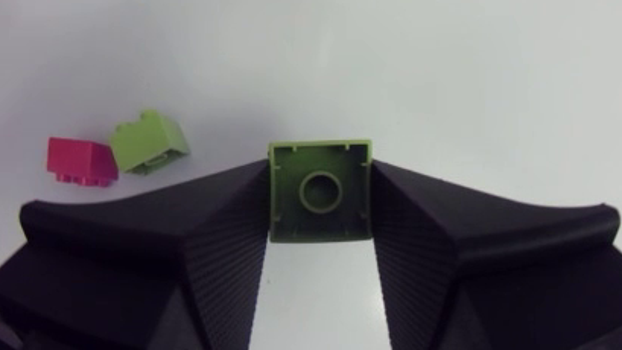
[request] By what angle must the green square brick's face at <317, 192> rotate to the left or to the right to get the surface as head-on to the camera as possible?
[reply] 0 deg
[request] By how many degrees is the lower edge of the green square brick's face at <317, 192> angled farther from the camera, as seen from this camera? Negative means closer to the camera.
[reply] 12
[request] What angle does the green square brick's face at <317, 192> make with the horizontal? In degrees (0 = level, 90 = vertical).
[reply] 12 deg
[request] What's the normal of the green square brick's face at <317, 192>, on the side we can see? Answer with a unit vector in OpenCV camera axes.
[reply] (-0.02, 0.17, -0.99)
